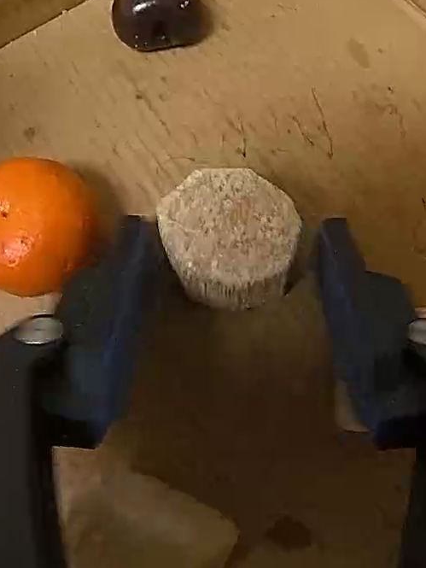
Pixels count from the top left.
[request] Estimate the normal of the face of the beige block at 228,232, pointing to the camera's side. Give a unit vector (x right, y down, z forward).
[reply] x=0.04, y=-0.21, z=-0.98
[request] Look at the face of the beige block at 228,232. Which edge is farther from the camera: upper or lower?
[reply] upper
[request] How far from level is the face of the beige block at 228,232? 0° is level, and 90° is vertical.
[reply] 3 deg
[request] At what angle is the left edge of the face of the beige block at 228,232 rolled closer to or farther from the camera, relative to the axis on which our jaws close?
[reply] closer by 3 deg
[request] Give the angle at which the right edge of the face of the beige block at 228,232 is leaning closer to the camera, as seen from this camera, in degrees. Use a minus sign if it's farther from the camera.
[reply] -4
